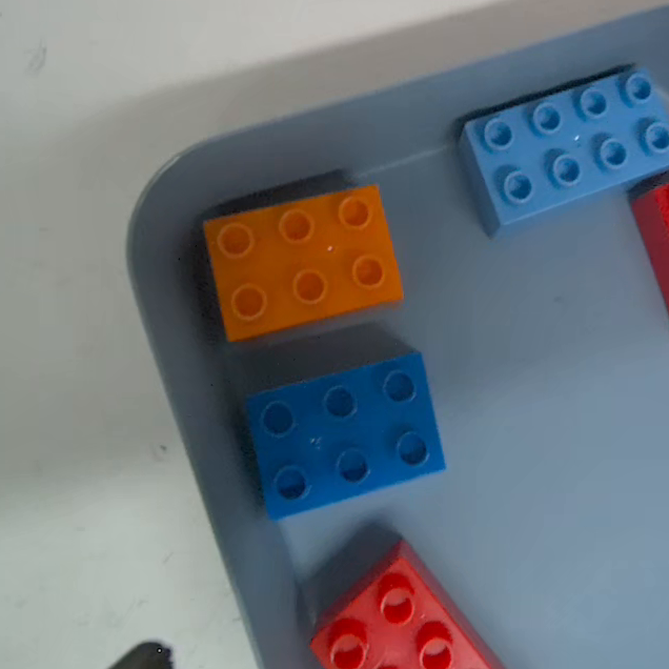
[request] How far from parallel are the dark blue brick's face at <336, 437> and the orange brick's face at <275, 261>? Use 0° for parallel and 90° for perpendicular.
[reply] 3 deg
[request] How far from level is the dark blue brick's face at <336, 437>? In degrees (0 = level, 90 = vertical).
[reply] 3 deg
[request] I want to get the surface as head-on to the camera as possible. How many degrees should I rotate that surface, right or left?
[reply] Turn it 2 deg right
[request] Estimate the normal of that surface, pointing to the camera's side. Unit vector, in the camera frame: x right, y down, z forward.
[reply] [-0.04, -0.01, -1.00]
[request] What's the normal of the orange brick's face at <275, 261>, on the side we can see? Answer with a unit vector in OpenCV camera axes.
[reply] [-0.02, -0.06, -1.00]
